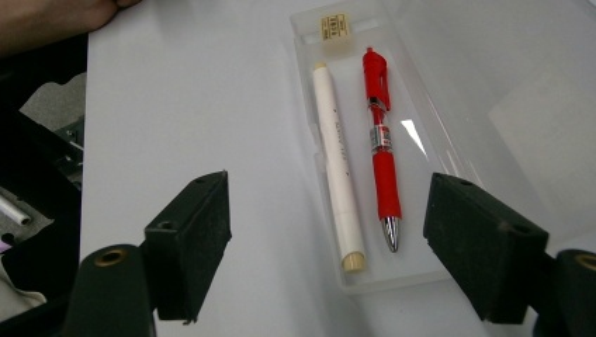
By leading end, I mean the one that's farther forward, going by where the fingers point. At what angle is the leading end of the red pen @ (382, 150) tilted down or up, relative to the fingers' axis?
Up by 42 degrees.

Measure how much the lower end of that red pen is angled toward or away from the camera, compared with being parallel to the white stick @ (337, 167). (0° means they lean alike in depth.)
0 degrees.

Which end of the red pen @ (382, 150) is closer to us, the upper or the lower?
Lower.

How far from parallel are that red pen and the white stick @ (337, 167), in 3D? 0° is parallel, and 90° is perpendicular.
8 degrees.

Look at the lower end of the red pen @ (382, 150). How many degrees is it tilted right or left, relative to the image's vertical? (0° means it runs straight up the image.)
Right by 6 degrees.

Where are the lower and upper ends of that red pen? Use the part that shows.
(393, 252) and (371, 47)

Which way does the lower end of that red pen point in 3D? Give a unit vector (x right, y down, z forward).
x=-0.05, y=0.86, z=-0.51

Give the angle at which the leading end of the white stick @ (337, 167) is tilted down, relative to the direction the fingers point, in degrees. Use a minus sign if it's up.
-39

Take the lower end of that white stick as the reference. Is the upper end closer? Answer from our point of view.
No.

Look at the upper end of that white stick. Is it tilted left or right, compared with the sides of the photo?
Left.

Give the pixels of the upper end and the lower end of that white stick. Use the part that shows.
(319, 63) and (355, 271)

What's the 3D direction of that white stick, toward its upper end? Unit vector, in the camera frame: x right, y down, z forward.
x=-0.07, y=-0.83, z=0.55

